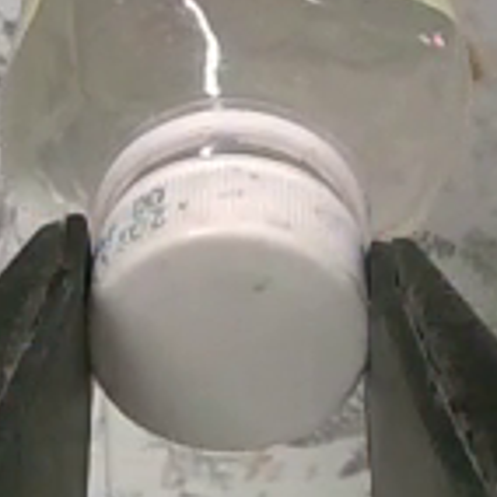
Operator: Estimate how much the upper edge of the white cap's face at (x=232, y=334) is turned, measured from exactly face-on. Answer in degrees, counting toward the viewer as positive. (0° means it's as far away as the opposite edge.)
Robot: 37
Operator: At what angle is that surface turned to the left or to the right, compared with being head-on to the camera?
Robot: 0 deg.
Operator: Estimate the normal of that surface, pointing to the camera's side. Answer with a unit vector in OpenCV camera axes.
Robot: x=0.01, y=0.55, z=-0.83
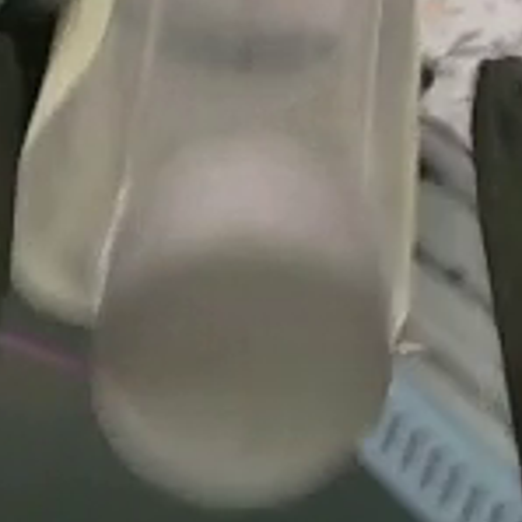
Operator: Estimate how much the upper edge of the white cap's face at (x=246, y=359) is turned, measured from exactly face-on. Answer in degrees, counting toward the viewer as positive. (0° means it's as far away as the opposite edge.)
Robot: 30
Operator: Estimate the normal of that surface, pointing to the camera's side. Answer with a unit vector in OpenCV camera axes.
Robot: x=0.04, y=0.44, z=-0.90
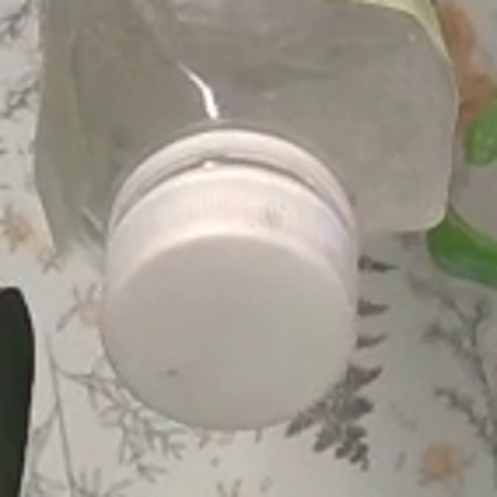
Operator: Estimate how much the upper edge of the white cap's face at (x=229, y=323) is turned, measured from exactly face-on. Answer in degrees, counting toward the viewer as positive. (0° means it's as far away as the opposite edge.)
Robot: 38
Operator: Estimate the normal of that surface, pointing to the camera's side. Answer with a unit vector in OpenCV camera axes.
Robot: x=0.07, y=0.56, z=-0.82
